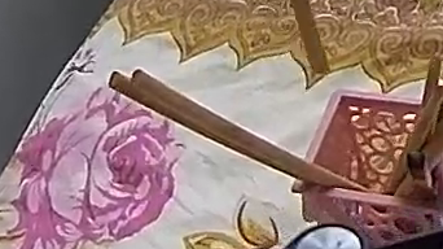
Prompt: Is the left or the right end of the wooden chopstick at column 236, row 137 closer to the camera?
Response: The left end

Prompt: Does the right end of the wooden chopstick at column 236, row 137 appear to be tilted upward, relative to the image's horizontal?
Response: No

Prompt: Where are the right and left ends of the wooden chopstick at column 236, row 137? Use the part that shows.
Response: column 364, row 194 and column 113, row 71

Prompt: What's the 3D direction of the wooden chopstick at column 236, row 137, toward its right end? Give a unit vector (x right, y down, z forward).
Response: (0.77, 0.34, 0.54)

